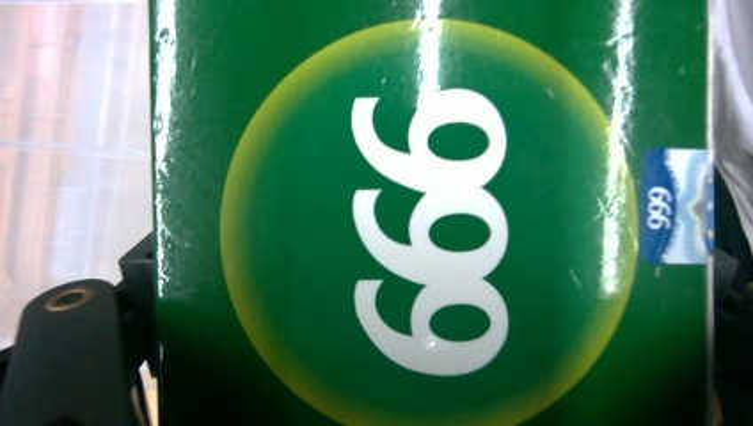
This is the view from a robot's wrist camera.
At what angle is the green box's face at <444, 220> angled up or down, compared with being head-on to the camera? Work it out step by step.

Normal (right, down, forward): (-0.05, 0.04, -1.00)
Result: 3° down

